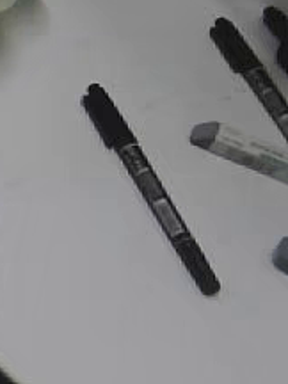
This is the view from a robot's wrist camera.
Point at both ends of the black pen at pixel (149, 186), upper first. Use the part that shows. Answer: (87, 86) and (214, 293)
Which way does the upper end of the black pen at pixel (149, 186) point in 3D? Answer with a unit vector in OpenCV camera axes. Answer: [-0.41, -0.77, 0.49]
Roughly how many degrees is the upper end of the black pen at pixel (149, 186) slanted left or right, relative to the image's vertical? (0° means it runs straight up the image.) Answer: Left by 32 degrees
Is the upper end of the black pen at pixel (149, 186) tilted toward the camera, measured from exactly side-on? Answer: No
